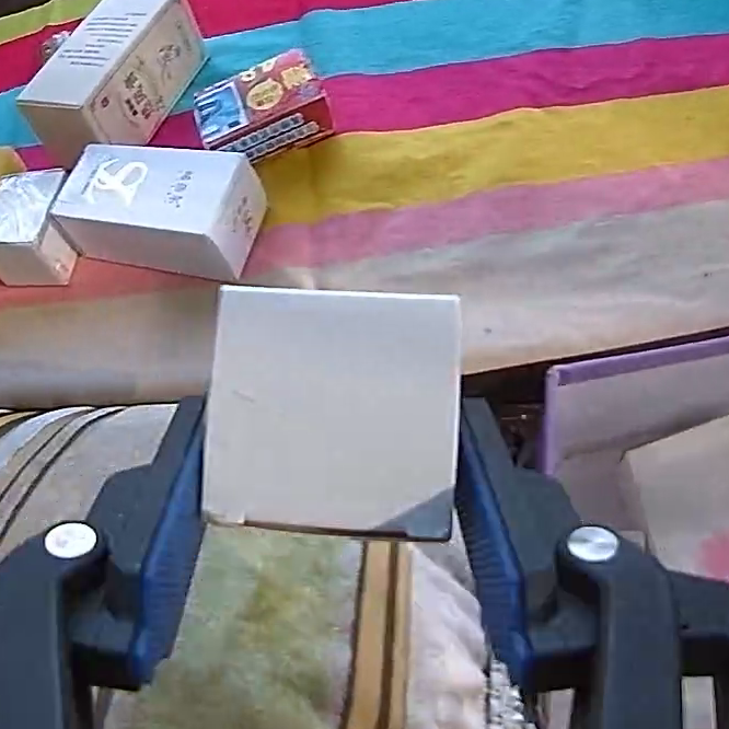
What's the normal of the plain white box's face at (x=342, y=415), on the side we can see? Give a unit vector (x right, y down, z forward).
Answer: [-0.03, -0.14, -0.99]
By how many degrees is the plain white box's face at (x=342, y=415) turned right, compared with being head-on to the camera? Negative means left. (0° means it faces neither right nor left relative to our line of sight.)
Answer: -4
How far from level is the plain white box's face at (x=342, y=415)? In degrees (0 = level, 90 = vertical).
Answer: 18 degrees
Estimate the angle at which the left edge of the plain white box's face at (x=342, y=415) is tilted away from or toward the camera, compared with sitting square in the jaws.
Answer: 4 degrees away
